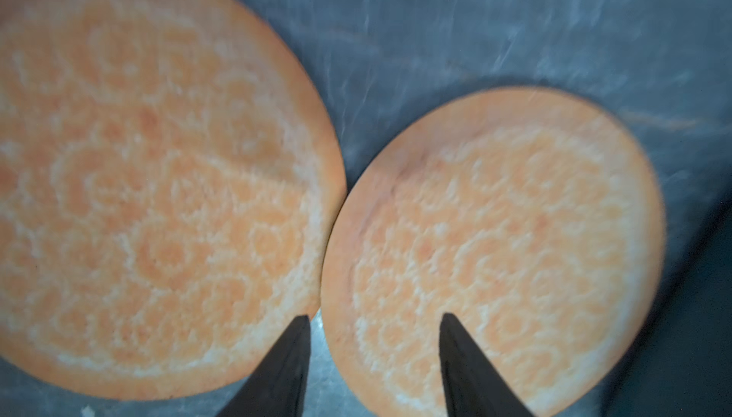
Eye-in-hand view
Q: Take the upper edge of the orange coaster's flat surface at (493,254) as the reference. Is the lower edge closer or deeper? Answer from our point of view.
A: Deeper.
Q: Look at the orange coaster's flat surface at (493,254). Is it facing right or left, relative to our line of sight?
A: Right.
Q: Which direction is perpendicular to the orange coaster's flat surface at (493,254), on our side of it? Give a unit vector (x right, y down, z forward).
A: (0.12, 0.28, -0.95)
